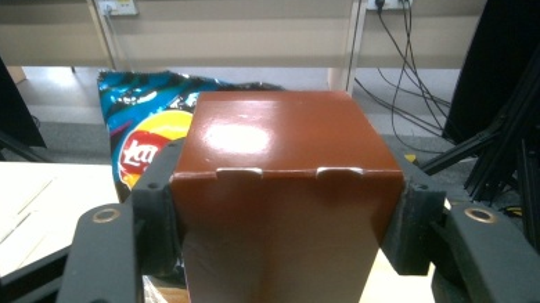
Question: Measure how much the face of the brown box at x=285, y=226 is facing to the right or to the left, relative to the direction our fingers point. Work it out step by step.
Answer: Normal (right, down, forward): x=0.08, y=0.56, z=-0.82
Fingers: x=-0.08, y=-0.35, z=0.93
Result: 1° right

